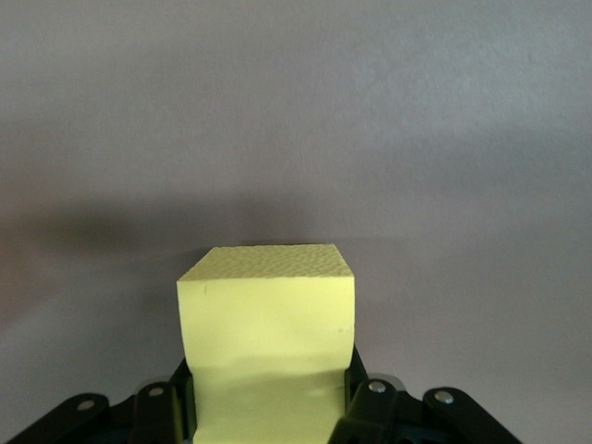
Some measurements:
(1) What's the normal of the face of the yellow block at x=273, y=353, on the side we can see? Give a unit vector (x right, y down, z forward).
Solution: [0.00, 0.16, -0.99]
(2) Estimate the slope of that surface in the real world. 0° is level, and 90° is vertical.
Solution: 1 degree.
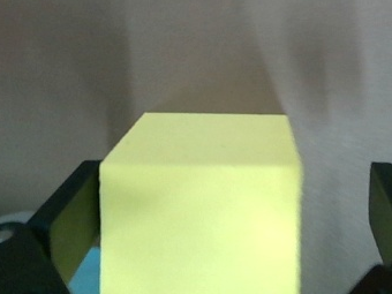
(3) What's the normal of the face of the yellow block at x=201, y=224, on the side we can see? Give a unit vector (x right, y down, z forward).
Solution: [-0.11, 0.28, -0.95]
